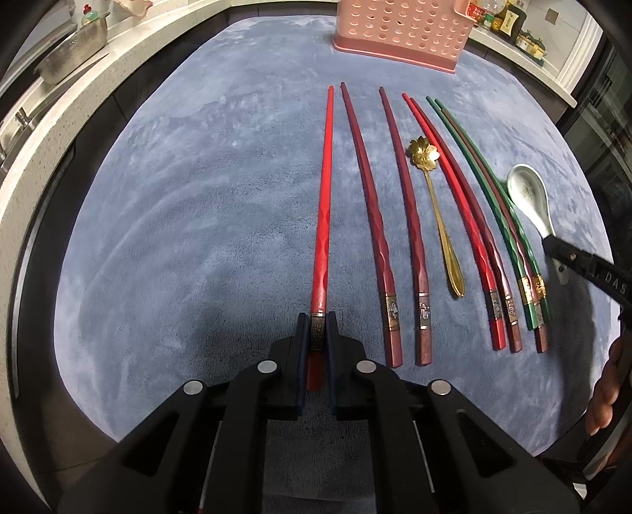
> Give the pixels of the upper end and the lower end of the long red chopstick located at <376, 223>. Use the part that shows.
<341, 82> and <395, 367>
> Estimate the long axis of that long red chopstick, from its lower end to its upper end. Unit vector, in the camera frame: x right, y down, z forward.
[-0.06, -0.94, 0.34]
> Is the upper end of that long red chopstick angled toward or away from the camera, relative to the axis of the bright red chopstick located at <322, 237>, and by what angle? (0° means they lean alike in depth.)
2 degrees toward the camera.
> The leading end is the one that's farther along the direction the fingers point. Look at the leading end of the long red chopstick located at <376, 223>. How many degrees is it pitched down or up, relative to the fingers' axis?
54 degrees up.
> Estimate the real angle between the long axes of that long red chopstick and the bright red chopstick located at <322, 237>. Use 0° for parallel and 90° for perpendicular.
7 degrees.
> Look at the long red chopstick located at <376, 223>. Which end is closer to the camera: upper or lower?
The lower end.
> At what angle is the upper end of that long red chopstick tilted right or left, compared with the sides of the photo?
11 degrees left.
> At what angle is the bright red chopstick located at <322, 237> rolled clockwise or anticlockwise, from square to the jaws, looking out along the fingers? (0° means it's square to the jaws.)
4 degrees clockwise.
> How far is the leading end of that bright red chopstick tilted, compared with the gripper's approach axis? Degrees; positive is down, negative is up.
-54
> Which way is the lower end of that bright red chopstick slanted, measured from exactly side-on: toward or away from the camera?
Toward the camera.
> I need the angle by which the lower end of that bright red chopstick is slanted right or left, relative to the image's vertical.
3 degrees left.
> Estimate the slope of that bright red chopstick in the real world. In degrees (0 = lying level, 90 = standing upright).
0 degrees.
